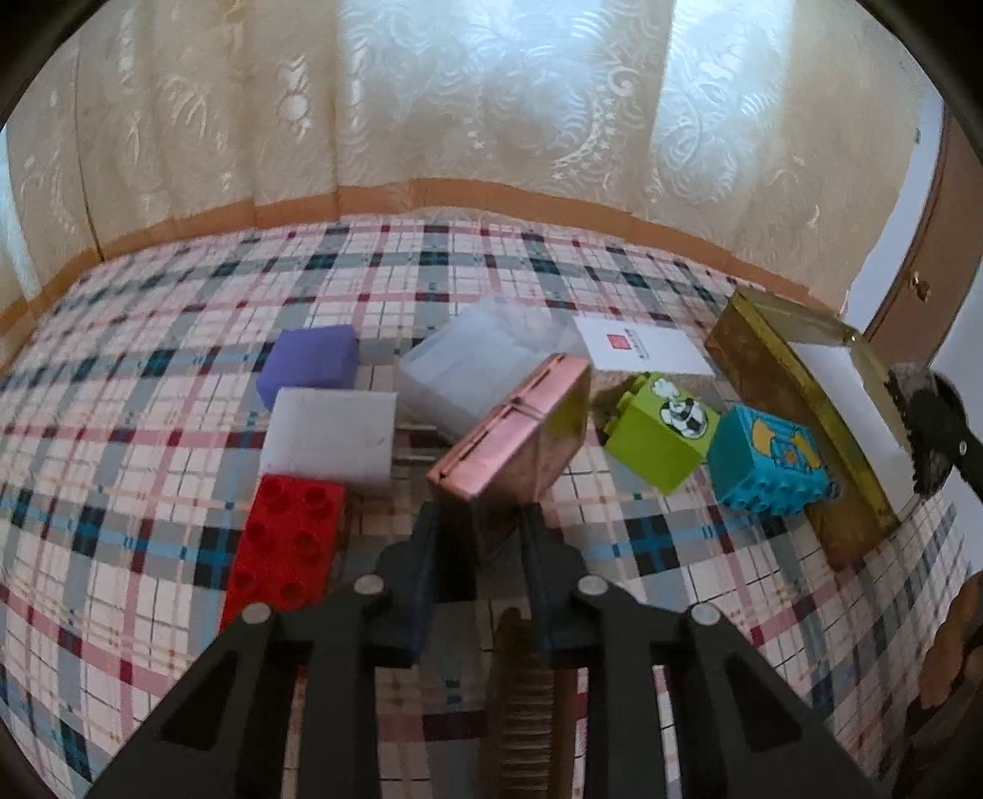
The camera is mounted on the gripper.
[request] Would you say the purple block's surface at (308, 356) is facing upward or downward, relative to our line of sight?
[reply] Up.
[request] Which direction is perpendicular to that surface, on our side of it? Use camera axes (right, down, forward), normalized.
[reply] x=0.11, y=-0.68, z=-0.73
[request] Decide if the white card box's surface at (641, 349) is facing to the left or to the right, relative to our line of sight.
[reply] Right.
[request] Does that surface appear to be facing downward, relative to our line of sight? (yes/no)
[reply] No.
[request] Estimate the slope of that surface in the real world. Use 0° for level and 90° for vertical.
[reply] 1°.
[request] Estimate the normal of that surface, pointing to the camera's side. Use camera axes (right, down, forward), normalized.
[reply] x=0.15, y=-0.66, z=-0.74
